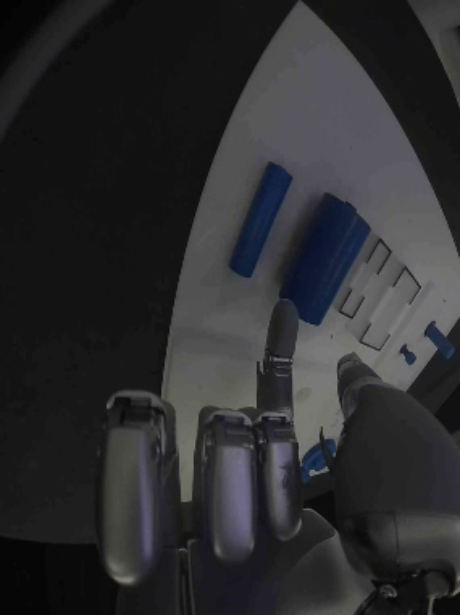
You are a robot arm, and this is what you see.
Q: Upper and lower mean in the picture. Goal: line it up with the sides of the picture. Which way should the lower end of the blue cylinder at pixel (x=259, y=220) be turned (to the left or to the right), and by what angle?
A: Turn it 23° to the right.
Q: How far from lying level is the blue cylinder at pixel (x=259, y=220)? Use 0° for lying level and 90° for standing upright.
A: 1°.
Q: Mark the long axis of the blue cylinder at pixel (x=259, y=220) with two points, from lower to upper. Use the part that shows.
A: (x=238, y=273) and (x=282, y=167)
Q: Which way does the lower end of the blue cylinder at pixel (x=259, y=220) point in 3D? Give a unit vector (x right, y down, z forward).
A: (-0.36, 0.84, 0.40)
